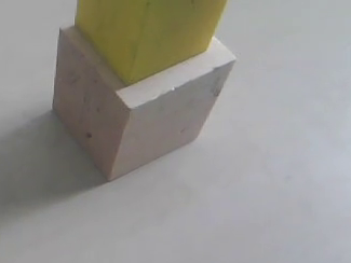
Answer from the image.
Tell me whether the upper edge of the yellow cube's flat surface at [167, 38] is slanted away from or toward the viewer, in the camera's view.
Toward the viewer.
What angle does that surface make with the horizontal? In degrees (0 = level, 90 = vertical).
89°.
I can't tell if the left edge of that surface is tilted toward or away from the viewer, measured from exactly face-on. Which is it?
Toward the viewer.
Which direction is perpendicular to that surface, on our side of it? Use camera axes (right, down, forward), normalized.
(0.58, 0.70, -0.41)
